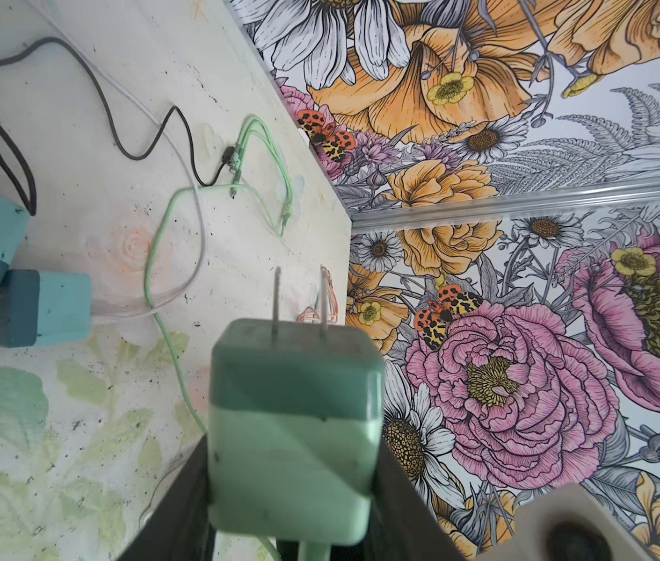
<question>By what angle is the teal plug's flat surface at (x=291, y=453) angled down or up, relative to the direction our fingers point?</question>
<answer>Up by 20 degrees.</answer>
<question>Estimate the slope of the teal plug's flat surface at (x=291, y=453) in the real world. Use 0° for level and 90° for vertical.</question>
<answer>62 degrees.</answer>
